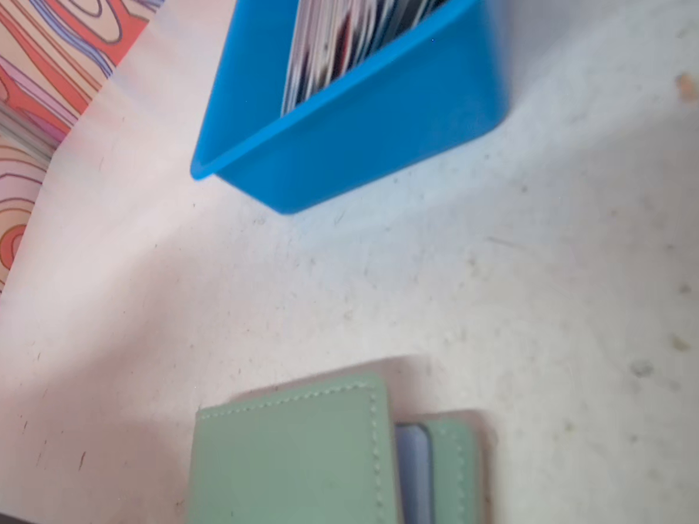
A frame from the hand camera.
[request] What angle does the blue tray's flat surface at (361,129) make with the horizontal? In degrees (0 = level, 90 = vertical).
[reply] 79 degrees
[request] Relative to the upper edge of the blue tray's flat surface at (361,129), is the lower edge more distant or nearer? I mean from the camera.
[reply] more distant
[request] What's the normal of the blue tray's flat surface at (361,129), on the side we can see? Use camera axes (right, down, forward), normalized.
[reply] (0.02, 0.93, -0.37)
